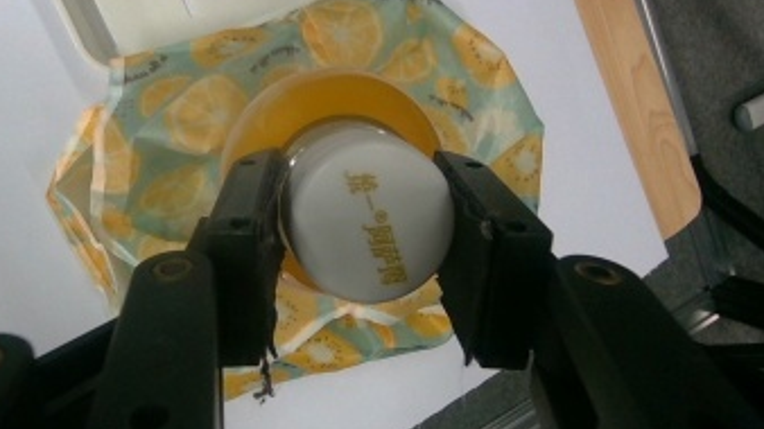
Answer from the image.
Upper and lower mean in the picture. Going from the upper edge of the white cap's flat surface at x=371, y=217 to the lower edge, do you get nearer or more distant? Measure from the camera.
more distant

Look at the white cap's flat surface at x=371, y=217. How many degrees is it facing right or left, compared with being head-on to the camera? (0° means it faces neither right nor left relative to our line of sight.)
11 deg right

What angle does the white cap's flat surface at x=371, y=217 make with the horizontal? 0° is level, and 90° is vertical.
9 deg

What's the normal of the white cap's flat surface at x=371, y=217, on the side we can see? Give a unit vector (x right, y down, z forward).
[0.21, 0.14, -0.97]

